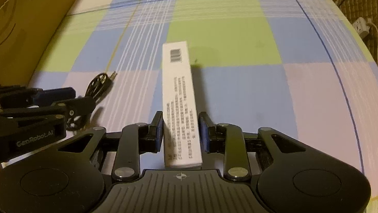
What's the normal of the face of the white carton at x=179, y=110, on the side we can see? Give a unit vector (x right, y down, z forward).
[-0.06, -0.51, -0.86]
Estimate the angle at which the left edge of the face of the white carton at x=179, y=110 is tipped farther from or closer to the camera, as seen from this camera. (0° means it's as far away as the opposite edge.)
6 deg farther
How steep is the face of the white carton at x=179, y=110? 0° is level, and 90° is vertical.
5 deg
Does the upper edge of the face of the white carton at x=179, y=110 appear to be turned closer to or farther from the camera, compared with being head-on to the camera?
Farther
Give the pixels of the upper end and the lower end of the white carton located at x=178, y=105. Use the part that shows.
x=174, y=42 and x=183, y=167
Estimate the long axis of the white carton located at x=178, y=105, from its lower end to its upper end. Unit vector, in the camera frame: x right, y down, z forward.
[-0.09, -0.85, 0.52]
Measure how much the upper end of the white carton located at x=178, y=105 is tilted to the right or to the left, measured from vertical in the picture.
4 deg left
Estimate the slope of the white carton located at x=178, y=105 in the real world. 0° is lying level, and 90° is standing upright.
2 deg
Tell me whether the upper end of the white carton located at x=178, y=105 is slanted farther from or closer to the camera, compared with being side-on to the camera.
Farther
